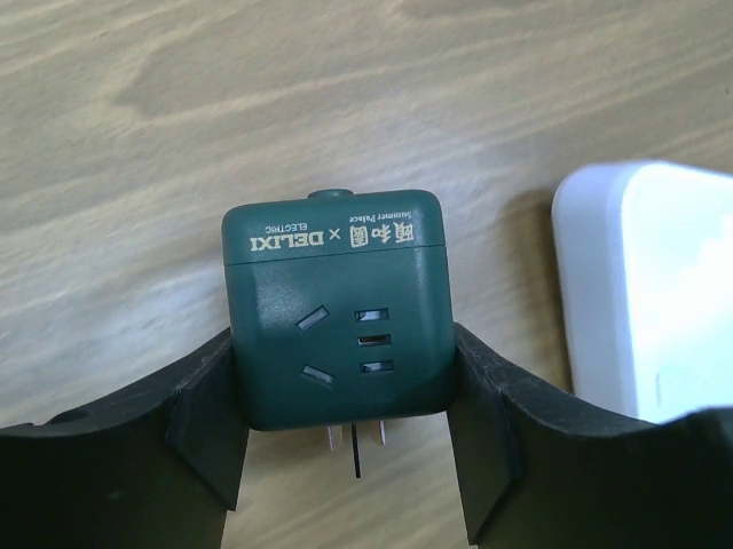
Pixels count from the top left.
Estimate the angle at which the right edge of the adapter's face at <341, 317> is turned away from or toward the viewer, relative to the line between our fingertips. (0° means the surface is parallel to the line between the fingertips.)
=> 4° away from the viewer
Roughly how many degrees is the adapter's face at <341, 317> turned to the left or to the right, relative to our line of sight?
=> 0°
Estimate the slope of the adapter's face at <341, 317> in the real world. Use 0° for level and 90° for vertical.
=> 5°
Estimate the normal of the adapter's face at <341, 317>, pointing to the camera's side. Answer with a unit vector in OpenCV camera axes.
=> (0.06, 0.01, -1.00)
